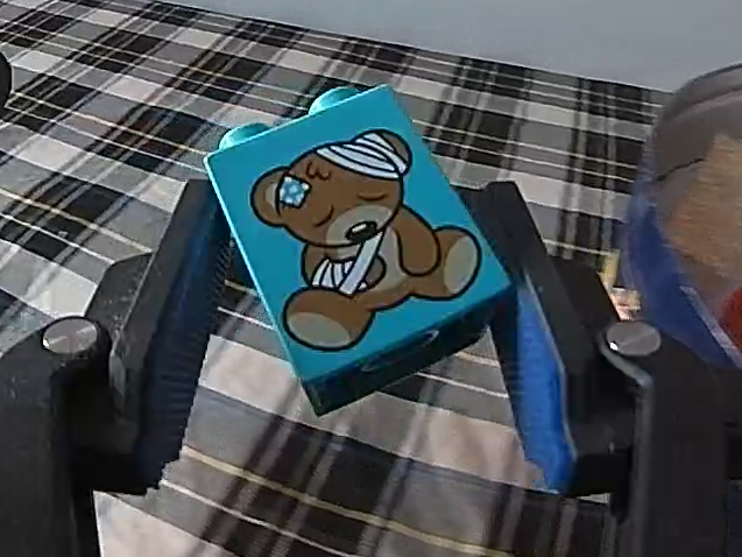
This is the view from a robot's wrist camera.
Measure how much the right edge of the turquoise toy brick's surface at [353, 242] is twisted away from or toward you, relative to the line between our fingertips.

1° away from me

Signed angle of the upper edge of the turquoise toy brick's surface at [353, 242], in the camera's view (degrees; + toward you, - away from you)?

-23

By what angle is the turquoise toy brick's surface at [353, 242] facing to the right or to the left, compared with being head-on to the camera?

2° to the right

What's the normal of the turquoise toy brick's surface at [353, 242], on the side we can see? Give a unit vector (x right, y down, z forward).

(0.06, -0.34, -0.94)

